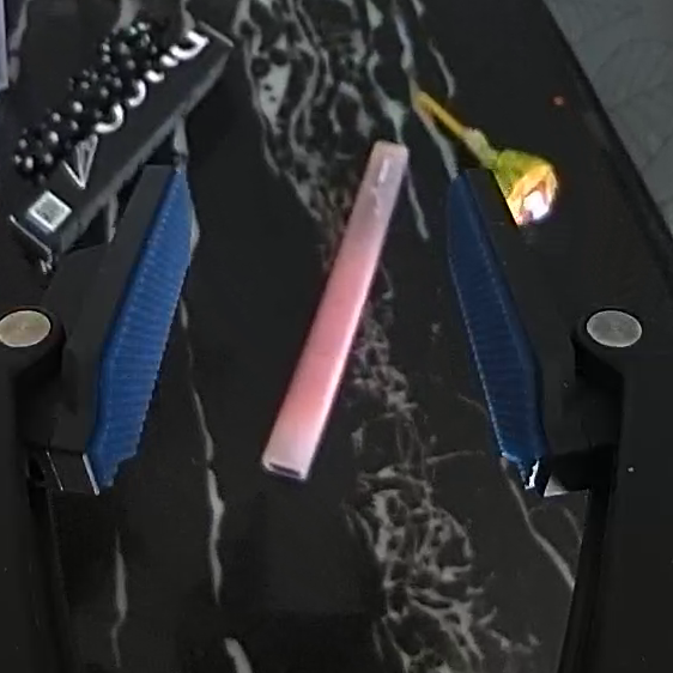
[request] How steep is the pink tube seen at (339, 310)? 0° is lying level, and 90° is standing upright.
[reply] 0°
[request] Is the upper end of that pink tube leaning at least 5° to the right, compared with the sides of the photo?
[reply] Yes
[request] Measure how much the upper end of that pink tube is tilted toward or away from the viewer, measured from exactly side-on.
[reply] Away by 26°
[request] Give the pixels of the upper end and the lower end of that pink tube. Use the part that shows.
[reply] (392, 141) and (282, 476)
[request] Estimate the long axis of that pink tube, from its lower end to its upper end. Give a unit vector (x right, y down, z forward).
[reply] [0.28, -0.88, 0.39]
